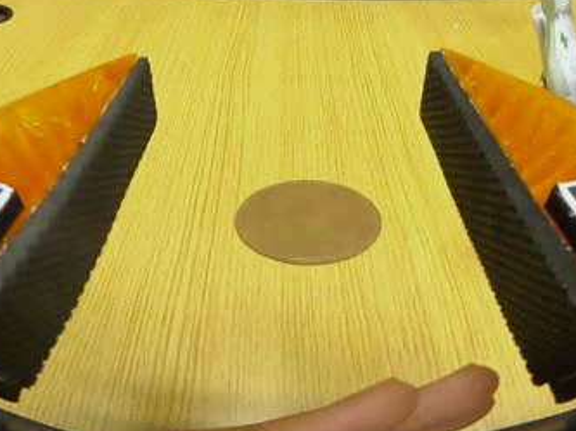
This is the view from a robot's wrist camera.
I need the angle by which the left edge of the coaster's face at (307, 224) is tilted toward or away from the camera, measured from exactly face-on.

4° toward

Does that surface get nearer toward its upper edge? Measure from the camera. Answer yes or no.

No

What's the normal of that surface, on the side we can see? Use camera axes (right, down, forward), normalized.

x=0.04, y=-0.60, z=-0.80

